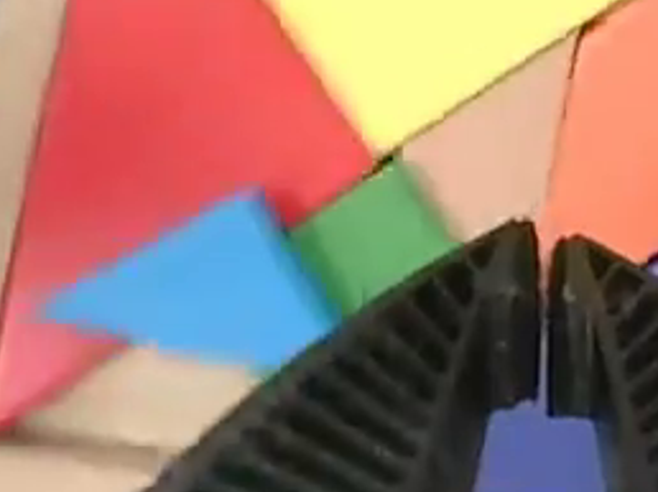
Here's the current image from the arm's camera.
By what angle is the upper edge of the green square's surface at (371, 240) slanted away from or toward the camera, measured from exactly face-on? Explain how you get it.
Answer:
Normal (right, down, forward): x=-0.10, y=0.12, z=-0.99
Result: 7 degrees toward
